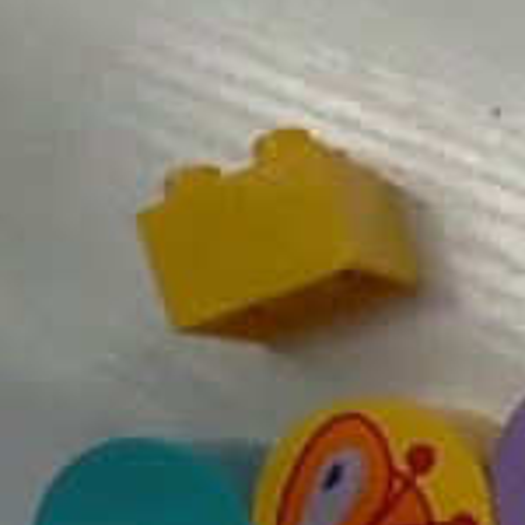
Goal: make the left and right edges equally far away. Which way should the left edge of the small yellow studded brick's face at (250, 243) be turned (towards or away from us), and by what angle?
Turn it towards us by 26 deg.

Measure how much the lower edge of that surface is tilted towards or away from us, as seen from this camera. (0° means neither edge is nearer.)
Towards us by 7 deg.

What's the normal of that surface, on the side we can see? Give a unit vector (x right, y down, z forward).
x=-0.43, y=-0.10, z=-0.90

